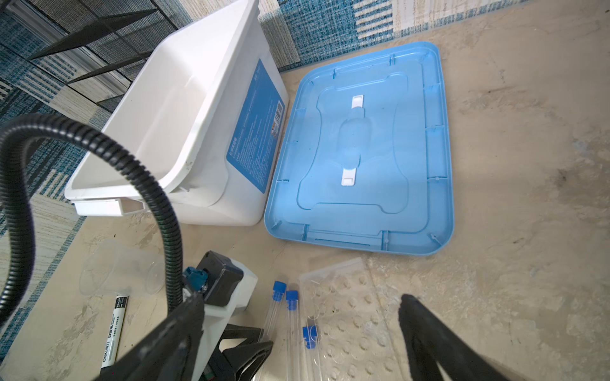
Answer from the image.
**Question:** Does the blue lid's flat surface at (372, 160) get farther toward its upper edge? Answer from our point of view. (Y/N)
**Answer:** Y

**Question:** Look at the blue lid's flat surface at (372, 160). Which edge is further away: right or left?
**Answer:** left

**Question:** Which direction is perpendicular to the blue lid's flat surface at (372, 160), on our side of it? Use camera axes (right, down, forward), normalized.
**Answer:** x=-0.38, y=-0.44, z=-0.81

